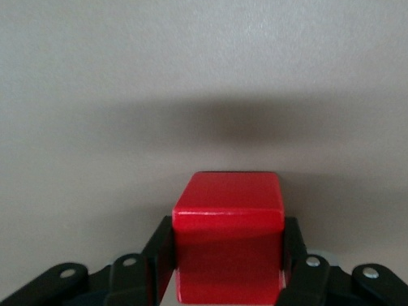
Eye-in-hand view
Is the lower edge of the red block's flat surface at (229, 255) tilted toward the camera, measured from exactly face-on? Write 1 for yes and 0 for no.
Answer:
0
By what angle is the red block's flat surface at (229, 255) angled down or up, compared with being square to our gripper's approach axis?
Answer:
5° down.
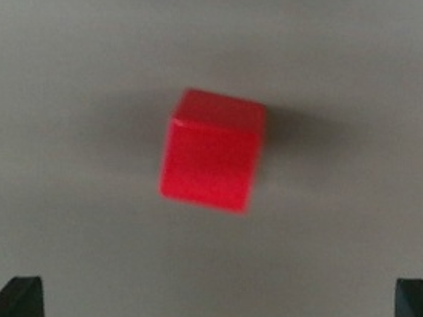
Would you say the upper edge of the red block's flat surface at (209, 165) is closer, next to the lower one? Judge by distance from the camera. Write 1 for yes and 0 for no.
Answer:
1
